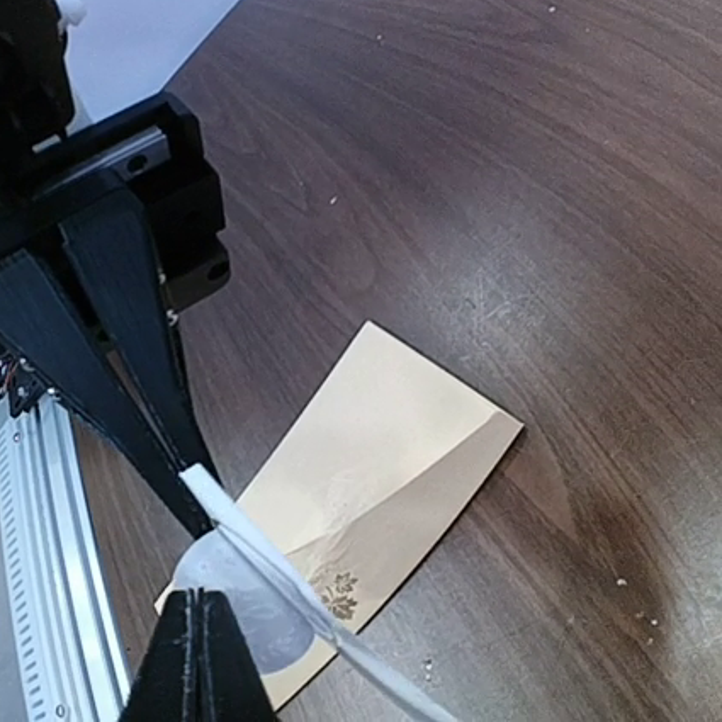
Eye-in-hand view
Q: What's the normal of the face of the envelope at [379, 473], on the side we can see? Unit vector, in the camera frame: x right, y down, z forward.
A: (-0.51, -0.32, -0.80)
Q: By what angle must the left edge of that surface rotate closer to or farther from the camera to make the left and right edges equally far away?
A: turn it closer to the camera by 29 deg
